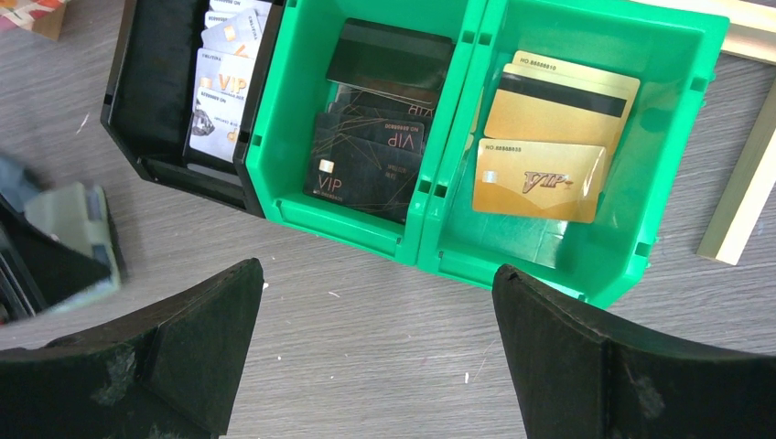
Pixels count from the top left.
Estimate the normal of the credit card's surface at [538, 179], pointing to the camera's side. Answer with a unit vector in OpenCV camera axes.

[-0.22, 0.16, -0.96]

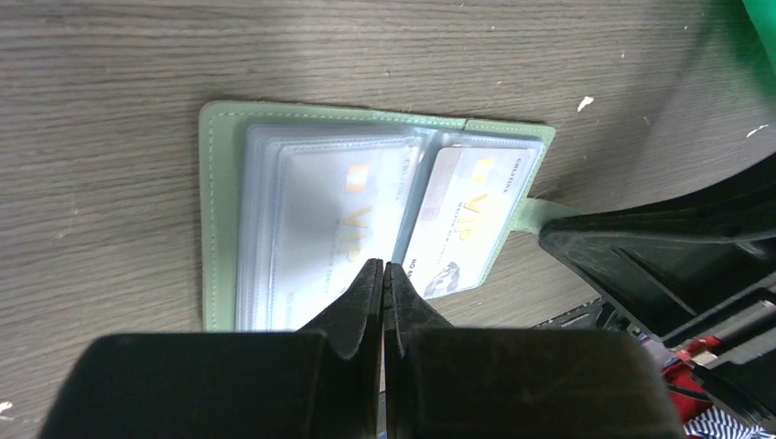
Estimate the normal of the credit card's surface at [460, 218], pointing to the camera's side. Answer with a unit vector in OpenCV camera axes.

[0.50, 0.53, -0.68]

